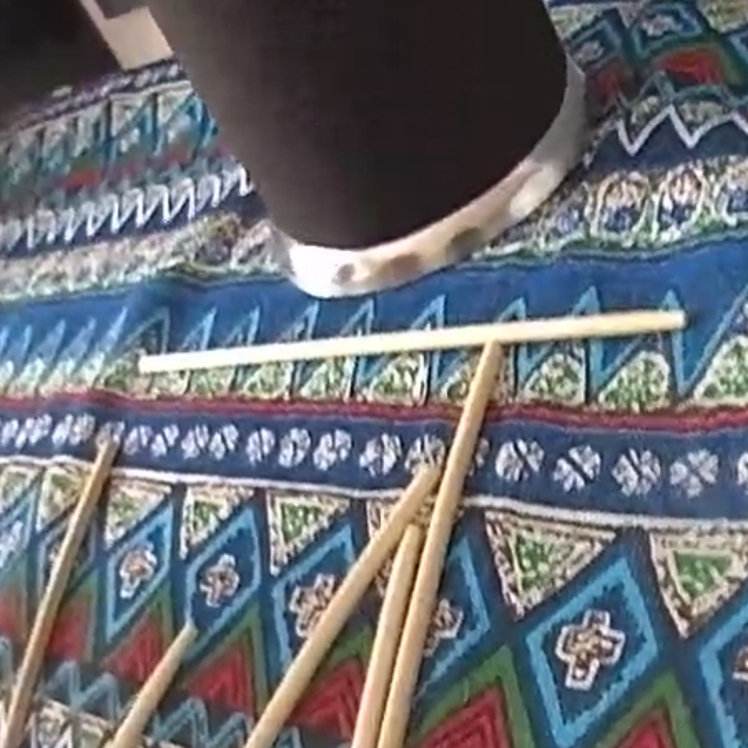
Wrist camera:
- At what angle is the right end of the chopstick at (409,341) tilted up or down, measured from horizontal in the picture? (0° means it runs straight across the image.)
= up by 5 degrees
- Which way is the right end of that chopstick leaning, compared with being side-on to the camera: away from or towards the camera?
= towards the camera
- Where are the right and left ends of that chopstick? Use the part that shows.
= (686,321) and (138,368)
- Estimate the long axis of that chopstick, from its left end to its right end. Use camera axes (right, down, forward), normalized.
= (0.80, -0.05, -0.60)
